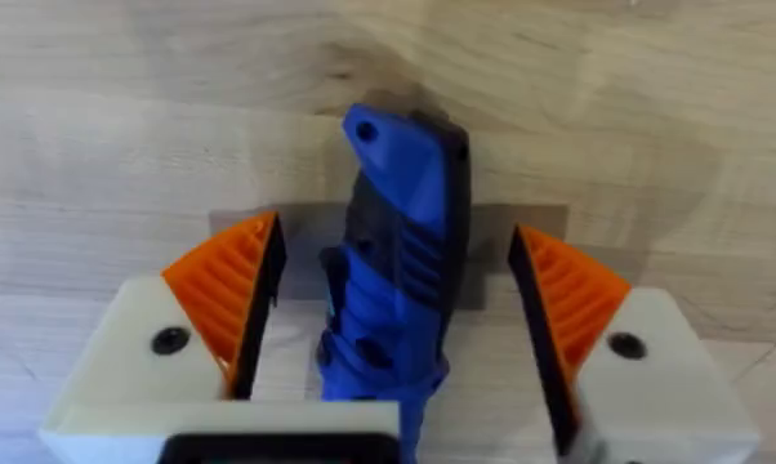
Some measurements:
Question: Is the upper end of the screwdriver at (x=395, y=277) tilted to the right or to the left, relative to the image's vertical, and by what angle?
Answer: To the right by 8 degrees.

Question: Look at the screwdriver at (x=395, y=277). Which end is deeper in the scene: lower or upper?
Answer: The lower end.

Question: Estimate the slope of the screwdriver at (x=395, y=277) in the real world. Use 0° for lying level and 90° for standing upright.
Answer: 4 degrees.

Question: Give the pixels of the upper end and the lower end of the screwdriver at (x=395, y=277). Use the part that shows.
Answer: (x=417, y=110) and (x=370, y=459)

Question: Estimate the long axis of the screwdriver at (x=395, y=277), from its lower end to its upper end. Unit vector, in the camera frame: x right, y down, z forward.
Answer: x=0.12, y=-0.94, z=-0.31

